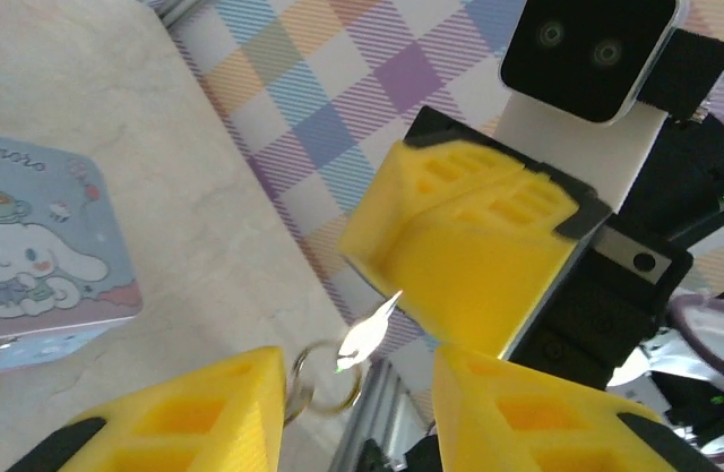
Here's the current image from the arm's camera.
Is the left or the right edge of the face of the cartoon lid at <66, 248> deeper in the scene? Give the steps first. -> Normal (right, down, forward): [0.83, -0.48, -0.28]
Result: Right
